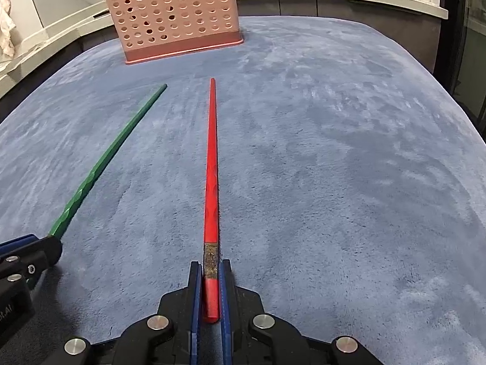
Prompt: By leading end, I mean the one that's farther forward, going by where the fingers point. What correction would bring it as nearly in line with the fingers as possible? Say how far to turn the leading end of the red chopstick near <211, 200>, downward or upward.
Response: turn it 35° downward

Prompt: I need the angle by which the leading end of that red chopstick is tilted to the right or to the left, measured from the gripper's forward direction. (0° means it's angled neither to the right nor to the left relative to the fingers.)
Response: 1° to the right

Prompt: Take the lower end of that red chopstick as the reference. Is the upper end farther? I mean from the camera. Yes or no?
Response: yes

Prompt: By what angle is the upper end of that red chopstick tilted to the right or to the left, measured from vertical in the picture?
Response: 1° to the right

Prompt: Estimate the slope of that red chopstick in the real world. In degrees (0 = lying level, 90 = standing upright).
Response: 1°

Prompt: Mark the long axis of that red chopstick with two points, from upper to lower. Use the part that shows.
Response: <213, 78> and <210, 322>

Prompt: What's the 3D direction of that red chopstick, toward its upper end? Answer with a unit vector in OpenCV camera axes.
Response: (-0.07, -0.71, 0.70)

